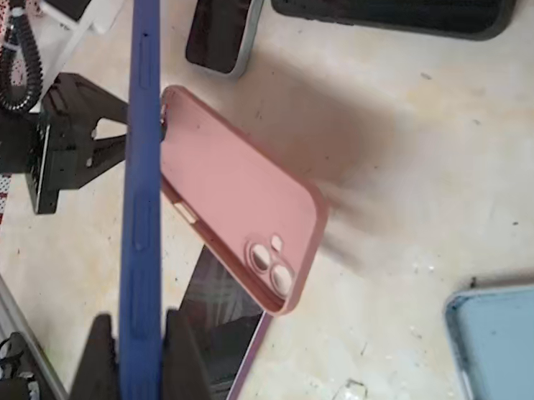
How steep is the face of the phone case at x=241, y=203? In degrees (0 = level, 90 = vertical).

10°

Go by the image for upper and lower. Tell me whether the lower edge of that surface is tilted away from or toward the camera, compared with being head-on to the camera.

away from the camera

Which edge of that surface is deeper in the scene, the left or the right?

the left edge

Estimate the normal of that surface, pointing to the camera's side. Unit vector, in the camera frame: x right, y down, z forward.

x=-0.70, y=0.12, z=-0.70

